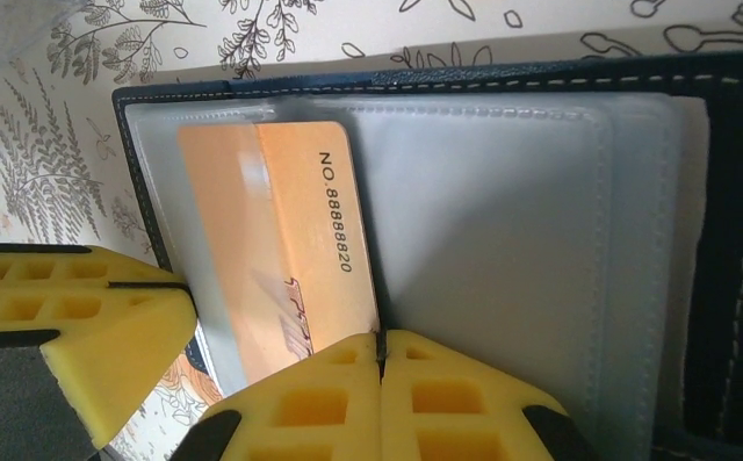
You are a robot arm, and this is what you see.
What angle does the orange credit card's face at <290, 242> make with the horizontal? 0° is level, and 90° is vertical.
2°
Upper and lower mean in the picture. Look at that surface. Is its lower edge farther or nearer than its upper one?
farther
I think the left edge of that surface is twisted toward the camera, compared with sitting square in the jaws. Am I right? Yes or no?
no
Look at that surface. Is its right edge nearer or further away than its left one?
nearer
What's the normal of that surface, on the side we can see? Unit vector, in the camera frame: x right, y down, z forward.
(-0.58, 0.40, -0.71)
